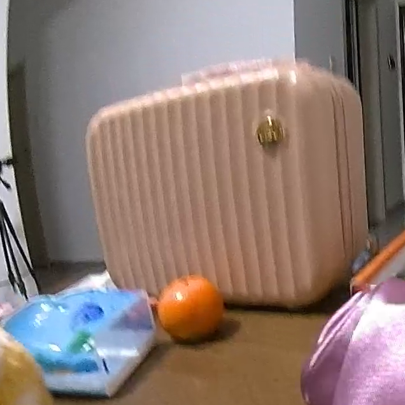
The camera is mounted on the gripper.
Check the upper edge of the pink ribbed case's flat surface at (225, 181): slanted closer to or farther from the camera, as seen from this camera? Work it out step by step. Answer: Normal (right, down, forward): [-0.57, 0.19, -0.80]
Result: closer to the camera
